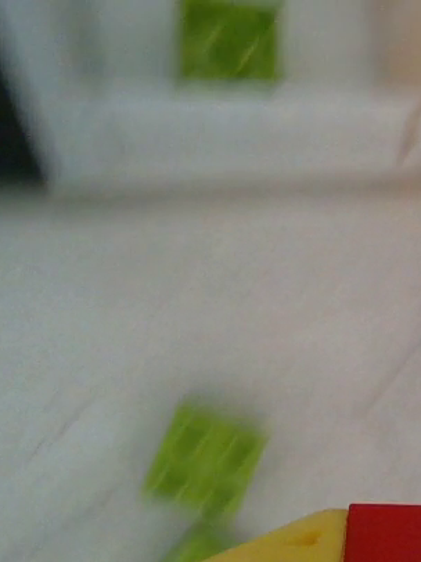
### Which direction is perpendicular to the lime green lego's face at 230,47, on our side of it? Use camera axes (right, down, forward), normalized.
[-0.03, -0.05, -1.00]

